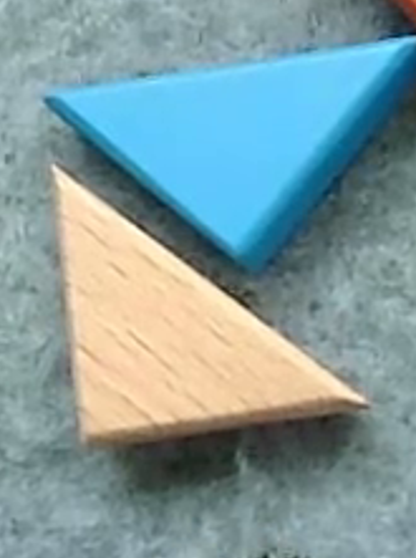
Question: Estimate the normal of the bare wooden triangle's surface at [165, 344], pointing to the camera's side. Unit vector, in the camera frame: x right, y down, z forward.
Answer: x=-0.25, y=-0.21, z=-0.94

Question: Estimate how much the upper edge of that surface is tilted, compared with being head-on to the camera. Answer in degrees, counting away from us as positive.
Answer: 9

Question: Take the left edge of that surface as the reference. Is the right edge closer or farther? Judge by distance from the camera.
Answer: Closer.

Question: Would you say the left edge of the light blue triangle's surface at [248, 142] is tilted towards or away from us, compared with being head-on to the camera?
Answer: Away.

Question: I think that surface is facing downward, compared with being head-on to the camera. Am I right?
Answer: No.

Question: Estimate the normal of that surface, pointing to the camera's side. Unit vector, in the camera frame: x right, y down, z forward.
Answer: x=-0.28, y=-0.22, z=-0.94

